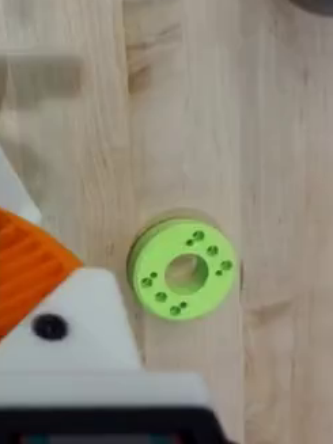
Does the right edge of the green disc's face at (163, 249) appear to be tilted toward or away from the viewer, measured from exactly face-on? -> Away
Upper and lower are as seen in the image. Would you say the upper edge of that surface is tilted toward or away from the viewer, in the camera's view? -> Toward
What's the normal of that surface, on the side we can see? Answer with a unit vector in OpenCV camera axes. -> [0.39, 0.29, -0.87]
